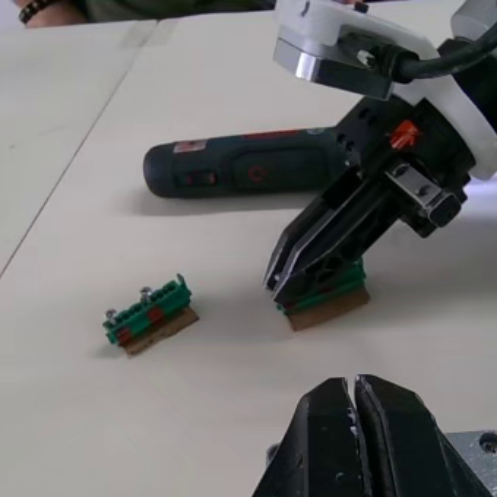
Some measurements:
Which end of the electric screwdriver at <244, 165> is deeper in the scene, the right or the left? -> the left end
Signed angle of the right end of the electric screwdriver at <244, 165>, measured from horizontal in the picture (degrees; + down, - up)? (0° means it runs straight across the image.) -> -4
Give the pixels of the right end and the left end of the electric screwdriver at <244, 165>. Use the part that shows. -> <344, 159> and <143, 172>
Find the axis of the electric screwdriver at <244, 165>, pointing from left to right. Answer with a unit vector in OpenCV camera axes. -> (0.96, -0.03, -0.29)
